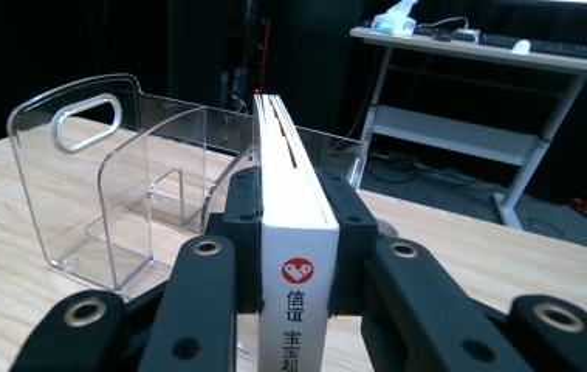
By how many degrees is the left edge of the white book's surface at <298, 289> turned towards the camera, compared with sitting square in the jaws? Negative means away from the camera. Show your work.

Normal (right, down, forward): [0.10, 0.39, -0.92]
Line between the fingertips: [0.99, 0.01, 0.11]
Result: 0

